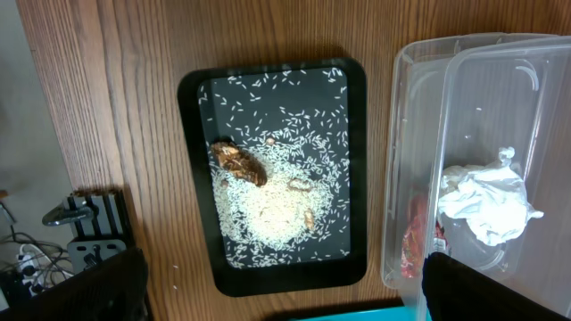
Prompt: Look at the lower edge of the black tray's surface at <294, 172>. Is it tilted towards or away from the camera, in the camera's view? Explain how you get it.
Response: Normal (right, down, forward): x=0.05, y=0.31, z=-0.95
Result: away

